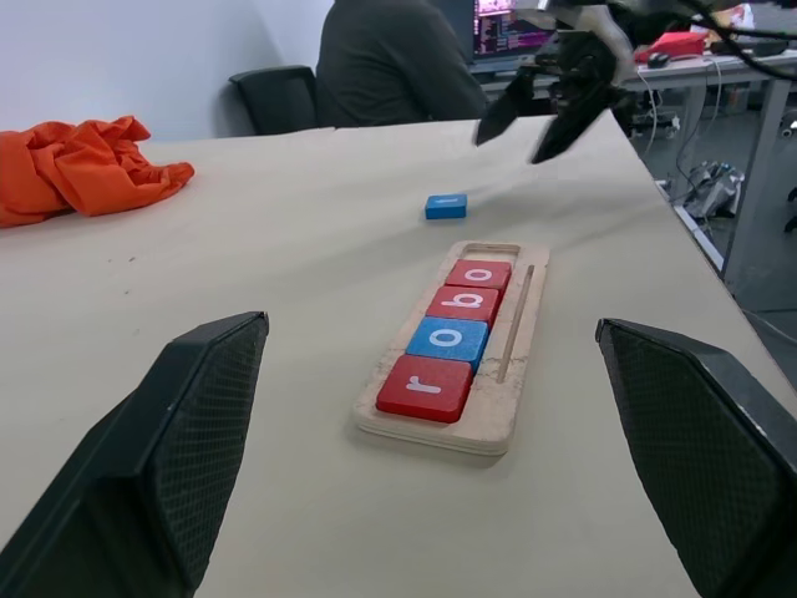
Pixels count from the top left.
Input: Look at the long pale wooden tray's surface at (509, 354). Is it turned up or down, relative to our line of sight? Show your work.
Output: Normal (right, down, forward): x=0.01, y=-0.86, z=-0.51
Result: Up
